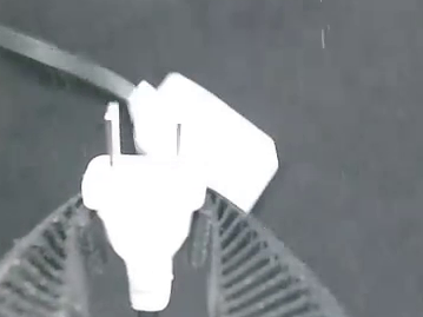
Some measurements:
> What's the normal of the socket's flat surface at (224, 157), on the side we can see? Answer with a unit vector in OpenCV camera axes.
x=0.23, y=-0.20, z=-0.95
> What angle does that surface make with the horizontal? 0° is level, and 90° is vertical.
1 degree.
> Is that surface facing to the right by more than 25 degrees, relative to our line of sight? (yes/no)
No.
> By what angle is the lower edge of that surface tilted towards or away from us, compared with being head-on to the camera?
12 degrees towards.
